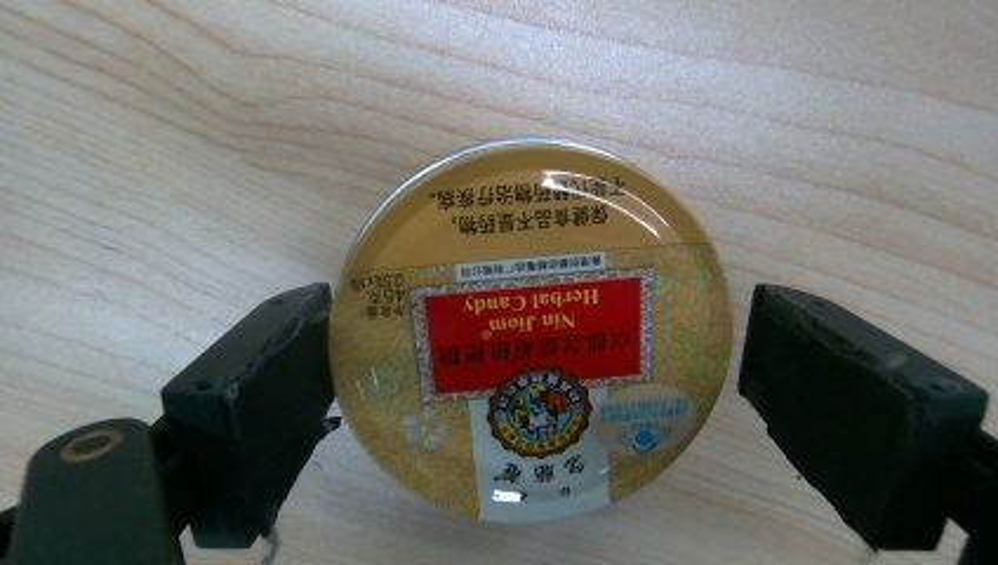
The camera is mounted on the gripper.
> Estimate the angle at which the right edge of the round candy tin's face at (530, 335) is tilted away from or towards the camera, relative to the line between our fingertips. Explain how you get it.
Normal (right, down, forward): [0.06, 0.27, -0.96]
Line between the fingertips: [1.00, 0.01, 0.01]
Result: Away by 3 degrees.
